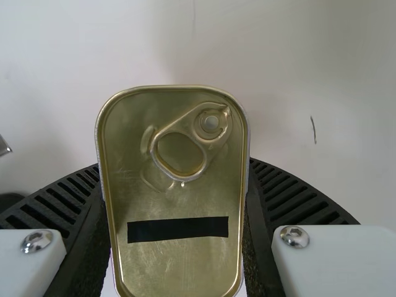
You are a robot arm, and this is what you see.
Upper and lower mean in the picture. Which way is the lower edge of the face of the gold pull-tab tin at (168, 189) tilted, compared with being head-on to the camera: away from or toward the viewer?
Away from the viewer.
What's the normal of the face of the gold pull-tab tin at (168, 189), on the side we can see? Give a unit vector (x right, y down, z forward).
[0.09, 0.18, -0.98]
